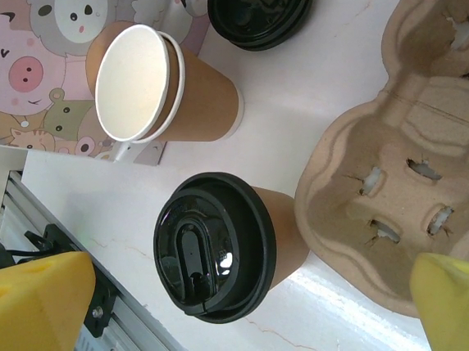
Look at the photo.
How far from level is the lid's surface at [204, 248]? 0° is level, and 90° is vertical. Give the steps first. Normal (right, down, forward): (-0.61, -0.07, -0.79)
Up: (-0.61, -0.04, -0.79)
Result: 2°.
